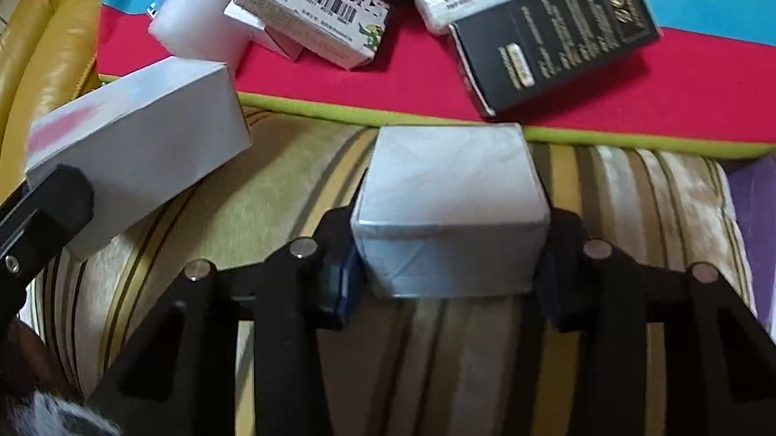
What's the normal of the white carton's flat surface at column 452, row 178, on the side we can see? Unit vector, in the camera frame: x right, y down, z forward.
x=-0.09, y=-0.63, z=-0.77
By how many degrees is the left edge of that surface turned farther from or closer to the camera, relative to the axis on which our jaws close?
1° closer
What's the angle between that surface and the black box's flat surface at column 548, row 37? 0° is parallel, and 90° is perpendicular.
52°
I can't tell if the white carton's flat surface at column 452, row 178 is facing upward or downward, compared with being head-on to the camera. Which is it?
Up
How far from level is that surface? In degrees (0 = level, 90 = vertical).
34°
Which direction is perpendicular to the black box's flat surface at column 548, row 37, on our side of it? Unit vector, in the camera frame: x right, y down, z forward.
x=-0.17, y=0.23, z=-0.96
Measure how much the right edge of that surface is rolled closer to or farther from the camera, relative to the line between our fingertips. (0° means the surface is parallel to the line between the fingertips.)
0°
